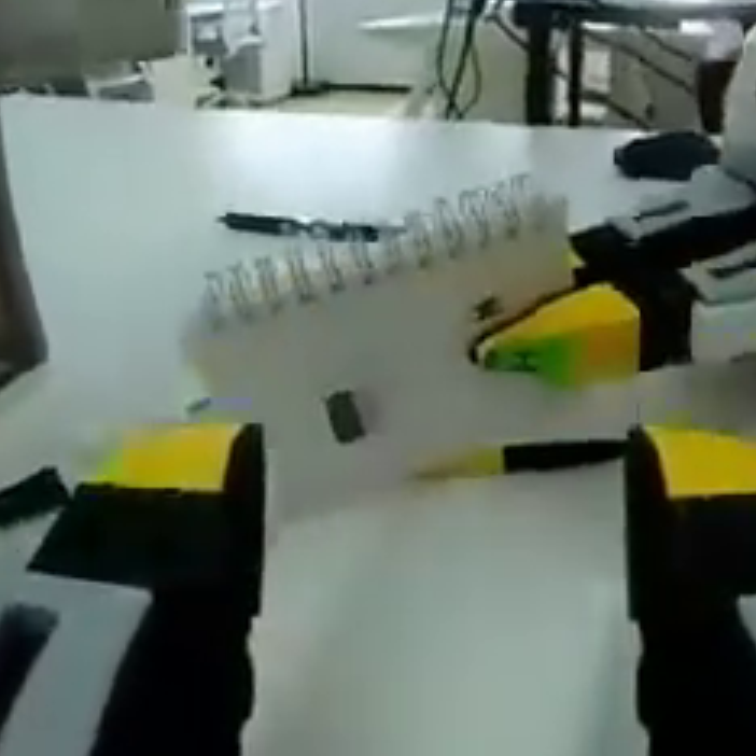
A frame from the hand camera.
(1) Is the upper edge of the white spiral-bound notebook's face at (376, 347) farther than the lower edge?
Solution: no
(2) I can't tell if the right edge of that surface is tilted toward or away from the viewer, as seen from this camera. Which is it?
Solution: away
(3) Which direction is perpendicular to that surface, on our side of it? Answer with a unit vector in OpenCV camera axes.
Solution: (0.25, 0.55, -0.80)
